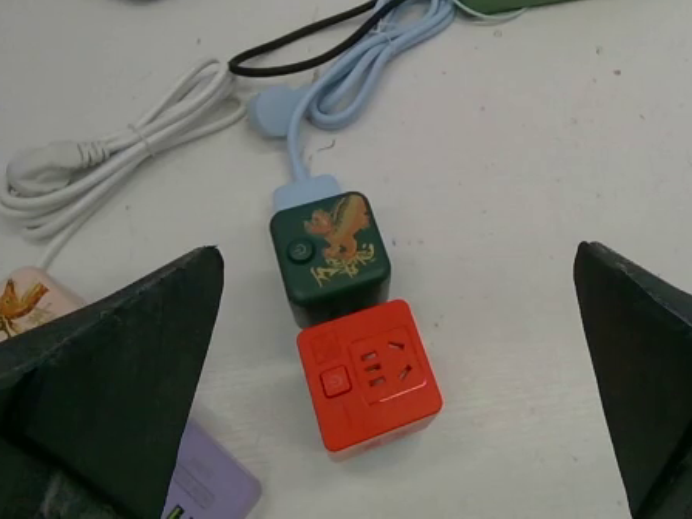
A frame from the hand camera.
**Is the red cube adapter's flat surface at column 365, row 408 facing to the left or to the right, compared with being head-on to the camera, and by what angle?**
right by 2 degrees

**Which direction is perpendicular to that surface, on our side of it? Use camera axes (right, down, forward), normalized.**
[0.00, -0.34, -0.94]

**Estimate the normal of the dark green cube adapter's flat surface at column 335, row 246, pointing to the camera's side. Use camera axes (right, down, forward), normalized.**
[-0.03, -0.36, -0.93]

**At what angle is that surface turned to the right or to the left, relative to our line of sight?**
left by 3 degrees

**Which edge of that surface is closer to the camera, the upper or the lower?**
lower

